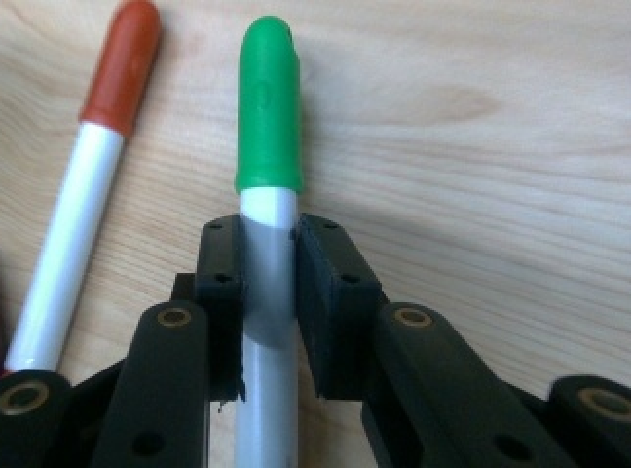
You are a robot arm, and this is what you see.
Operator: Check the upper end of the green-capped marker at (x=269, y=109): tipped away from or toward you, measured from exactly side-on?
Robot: Away
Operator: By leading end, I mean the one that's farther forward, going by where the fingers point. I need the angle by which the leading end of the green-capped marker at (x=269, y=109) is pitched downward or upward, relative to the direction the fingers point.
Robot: Up by 63°
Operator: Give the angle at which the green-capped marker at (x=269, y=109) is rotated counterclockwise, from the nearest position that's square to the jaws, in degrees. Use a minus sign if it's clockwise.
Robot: 1
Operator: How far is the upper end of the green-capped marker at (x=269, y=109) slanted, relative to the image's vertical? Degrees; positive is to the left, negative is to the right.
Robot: 2
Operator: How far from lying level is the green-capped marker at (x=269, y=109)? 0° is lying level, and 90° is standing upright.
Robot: 0°
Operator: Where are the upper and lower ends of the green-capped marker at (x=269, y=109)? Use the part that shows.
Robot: (x=265, y=16) and (x=271, y=192)
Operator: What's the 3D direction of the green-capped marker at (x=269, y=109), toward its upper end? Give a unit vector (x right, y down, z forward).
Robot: (-0.05, -0.99, 0.15)
